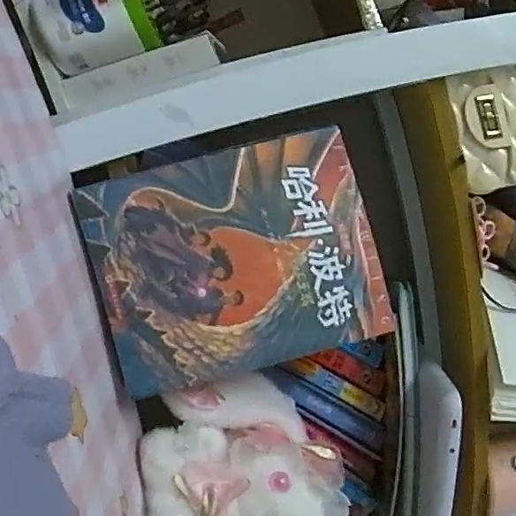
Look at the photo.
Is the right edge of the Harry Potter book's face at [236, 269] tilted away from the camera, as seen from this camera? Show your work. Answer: Normal (right, down, forward): x=0.24, y=-0.11, z=-0.97
Result: Yep.
